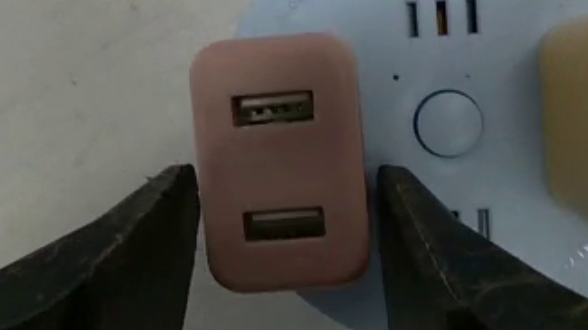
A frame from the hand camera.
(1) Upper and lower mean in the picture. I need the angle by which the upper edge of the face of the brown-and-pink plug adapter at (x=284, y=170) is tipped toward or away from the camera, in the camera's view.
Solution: 9 degrees toward
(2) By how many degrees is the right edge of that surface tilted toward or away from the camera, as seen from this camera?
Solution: 3 degrees toward
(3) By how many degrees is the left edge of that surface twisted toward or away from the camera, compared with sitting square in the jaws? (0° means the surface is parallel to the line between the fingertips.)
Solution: 1 degree away
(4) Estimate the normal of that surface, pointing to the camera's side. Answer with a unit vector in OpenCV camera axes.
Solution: [-0.05, 0.15, -0.99]
